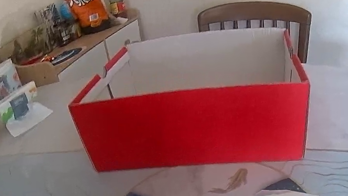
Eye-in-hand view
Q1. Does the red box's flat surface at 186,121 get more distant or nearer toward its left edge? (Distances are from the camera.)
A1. more distant

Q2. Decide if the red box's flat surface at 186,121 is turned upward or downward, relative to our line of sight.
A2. downward

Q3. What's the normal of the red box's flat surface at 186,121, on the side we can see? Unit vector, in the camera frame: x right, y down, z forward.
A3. (-0.19, 0.53, -0.83)

